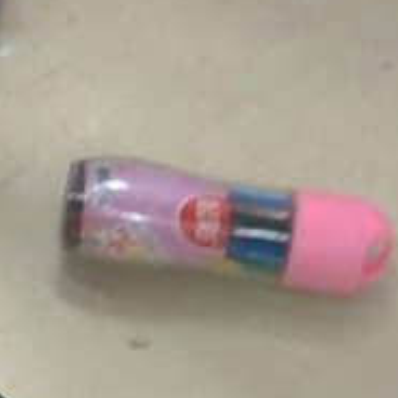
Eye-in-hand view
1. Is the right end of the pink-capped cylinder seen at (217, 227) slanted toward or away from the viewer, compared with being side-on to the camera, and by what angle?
away by 6 deg
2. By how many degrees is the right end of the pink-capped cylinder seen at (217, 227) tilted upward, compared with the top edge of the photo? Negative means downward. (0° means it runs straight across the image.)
-11
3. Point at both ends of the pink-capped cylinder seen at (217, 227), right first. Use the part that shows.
(389, 260) and (65, 197)
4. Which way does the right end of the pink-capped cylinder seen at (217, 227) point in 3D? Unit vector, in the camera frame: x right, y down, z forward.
(0.98, 0.19, 0.09)
